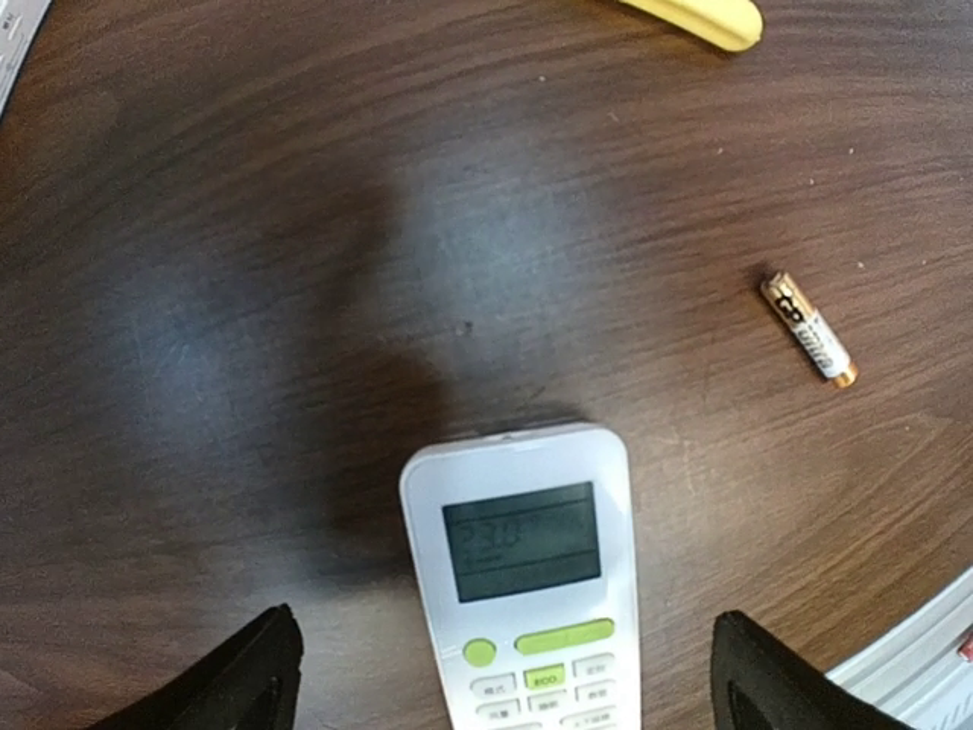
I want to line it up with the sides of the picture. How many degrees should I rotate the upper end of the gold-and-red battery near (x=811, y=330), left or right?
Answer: turn it right by 37 degrees
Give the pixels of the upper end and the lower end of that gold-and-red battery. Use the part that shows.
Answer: (x=769, y=276) and (x=850, y=385)
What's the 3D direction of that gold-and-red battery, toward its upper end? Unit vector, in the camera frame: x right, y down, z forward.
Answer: [-0.72, -0.69, -0.05]
